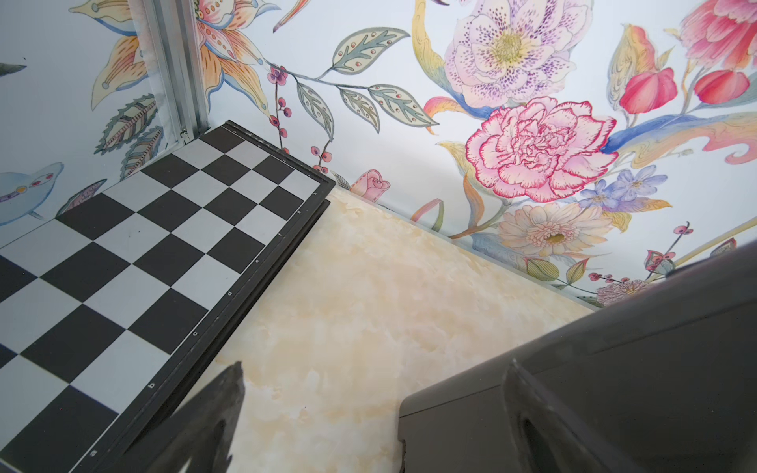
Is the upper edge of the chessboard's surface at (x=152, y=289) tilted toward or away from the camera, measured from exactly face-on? Away
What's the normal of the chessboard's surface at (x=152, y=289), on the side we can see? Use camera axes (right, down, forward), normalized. [0.34, -0.58, -0.74]
